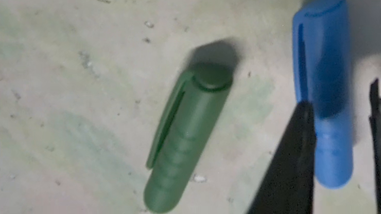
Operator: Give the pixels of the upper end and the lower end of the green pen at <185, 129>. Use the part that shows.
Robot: <212, 61> and <152, 211>
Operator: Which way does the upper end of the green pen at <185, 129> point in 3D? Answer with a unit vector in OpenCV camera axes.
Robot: [0.23, -0.63, -0.74]
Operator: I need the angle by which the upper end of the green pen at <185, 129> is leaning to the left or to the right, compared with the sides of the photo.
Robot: 22 degrees right
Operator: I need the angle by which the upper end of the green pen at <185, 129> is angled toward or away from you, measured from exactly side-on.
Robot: 52 degrees toward
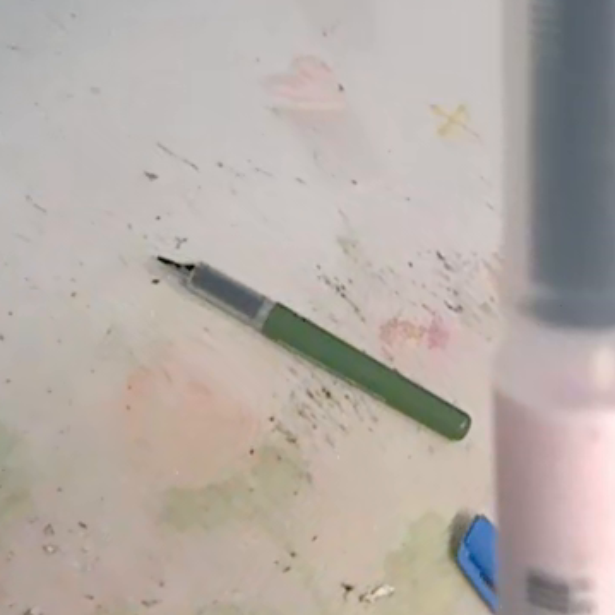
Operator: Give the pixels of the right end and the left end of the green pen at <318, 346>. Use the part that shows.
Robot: <467, 432> and <160, 255>
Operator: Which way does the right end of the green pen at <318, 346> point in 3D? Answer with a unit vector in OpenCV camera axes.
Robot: [0.86, 0.47, -0.20]
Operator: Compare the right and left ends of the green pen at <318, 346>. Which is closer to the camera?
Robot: right
